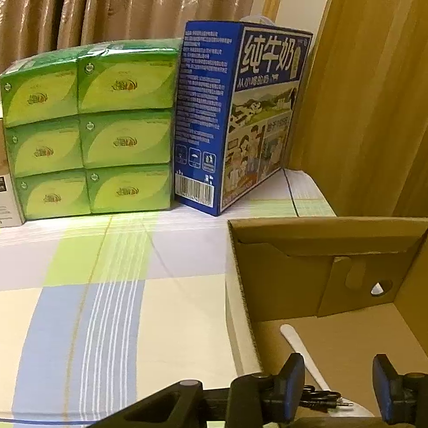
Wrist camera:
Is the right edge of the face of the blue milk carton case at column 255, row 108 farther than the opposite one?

yes

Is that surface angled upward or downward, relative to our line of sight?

downward

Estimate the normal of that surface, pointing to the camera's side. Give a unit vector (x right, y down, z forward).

[0.82, 0.33, -0.48]

